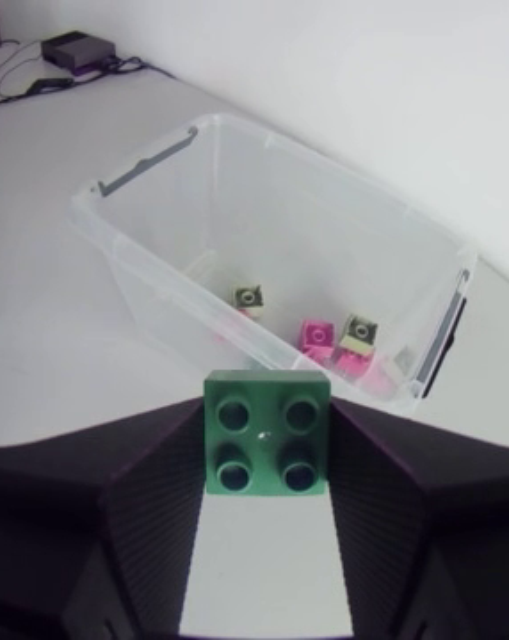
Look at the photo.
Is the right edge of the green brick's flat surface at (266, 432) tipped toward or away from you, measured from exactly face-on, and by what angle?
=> 0 degrees
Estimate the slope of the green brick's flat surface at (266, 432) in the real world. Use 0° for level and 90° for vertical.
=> 37 degrees
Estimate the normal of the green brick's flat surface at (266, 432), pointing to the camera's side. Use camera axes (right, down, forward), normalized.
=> [-0.03, 0.05, -1.00]
